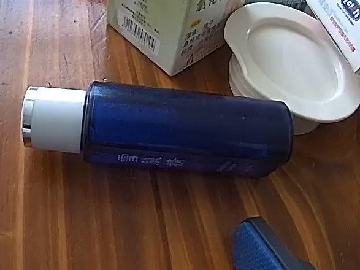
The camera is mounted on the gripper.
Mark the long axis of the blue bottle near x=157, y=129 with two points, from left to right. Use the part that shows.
x=22, y=112 and x=292, y=145
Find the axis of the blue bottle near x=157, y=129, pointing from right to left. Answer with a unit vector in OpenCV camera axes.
x=-0.96, y=-0.12, z=-0.25
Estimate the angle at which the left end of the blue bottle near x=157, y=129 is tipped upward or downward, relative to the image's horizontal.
upward by 7 degrees
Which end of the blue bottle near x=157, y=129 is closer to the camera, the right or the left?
the left end
